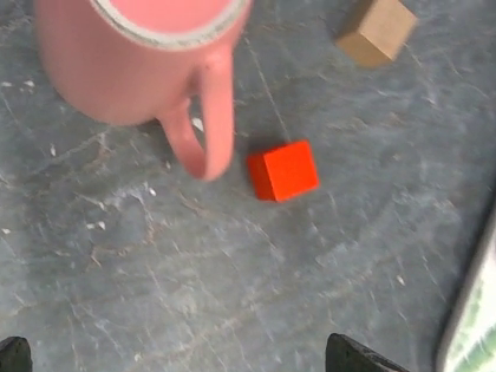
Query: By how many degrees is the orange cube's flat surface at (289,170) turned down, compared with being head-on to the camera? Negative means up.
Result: 0
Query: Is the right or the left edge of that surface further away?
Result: right
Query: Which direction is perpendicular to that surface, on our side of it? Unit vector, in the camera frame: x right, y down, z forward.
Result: (0.35, 0.03, -0.94)
